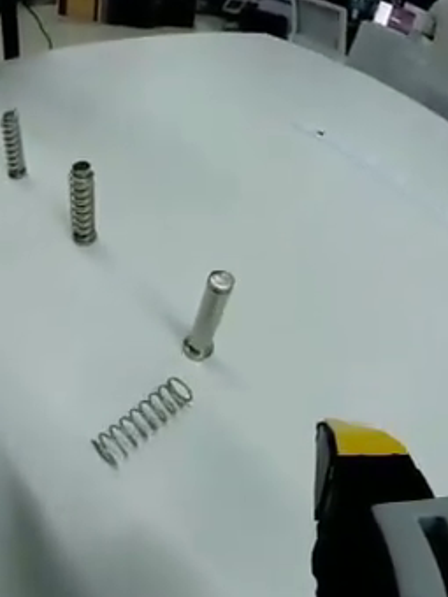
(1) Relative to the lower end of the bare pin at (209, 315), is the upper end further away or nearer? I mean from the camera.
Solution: nearer
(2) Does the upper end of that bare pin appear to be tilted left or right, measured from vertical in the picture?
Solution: right
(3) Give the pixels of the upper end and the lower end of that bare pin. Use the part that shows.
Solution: (224, 270) and (192, 360)
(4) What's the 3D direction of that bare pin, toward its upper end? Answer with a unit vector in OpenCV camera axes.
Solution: [0.23, -0.61, -0.76]
